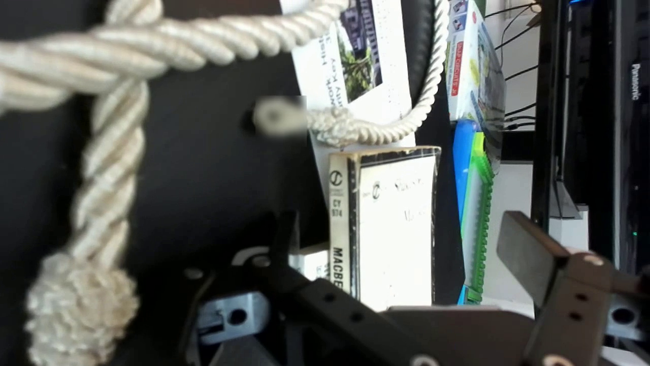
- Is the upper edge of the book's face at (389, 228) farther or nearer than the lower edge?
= nearer
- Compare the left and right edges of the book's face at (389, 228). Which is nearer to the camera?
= the left edge
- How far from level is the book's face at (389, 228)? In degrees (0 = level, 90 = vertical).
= 5 degrees
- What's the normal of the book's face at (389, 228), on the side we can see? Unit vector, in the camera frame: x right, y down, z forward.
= [0.79, 0.10, -0.60]
